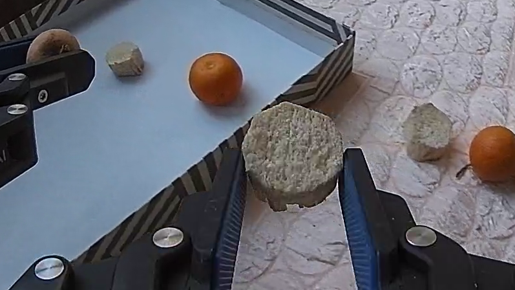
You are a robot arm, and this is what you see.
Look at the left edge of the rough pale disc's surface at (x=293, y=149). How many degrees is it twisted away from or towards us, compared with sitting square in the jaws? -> Away by 3 degrees
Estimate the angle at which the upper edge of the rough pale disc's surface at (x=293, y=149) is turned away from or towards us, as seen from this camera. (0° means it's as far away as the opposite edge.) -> Away by 27 degrees
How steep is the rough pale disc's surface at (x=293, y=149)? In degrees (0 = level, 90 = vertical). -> 7 degrees
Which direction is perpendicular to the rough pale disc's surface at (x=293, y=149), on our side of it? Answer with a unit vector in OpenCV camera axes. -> (-0.10, -0.47, -0.88)
